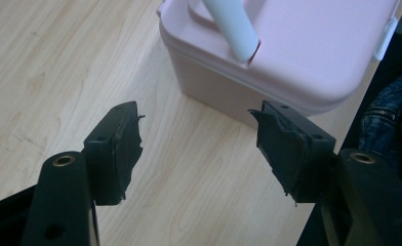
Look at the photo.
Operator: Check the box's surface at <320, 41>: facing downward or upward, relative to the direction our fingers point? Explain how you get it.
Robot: Normal (right, down, forward): x=0.04, y=-0.17, z=-0.98
Fingers: x=-0.07, y=-0.30, z=0.95
Result: upward
